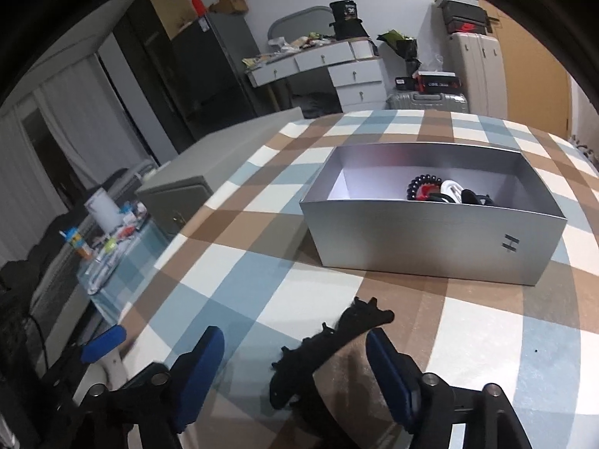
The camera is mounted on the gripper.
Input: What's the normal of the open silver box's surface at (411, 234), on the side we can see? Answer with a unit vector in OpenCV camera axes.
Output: [-0.36, 0.65, -0.67]
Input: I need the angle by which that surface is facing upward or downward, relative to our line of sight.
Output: Downward by 42 degrees
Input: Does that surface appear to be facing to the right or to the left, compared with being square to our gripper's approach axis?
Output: To the left
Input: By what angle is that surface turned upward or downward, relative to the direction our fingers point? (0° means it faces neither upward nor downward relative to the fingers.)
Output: Downward by 40 degrees
